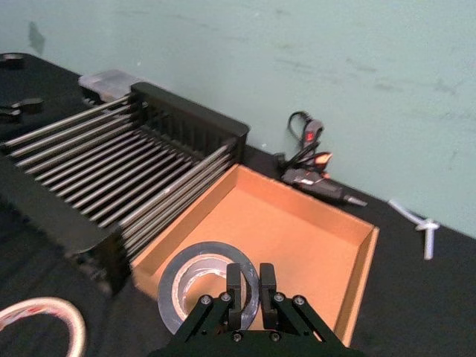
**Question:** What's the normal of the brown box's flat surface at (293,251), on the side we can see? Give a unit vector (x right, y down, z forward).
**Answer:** (0.12, -0.76, -0.64)

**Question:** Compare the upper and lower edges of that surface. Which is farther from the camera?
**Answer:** Upper

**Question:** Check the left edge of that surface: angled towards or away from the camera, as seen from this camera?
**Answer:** Towards

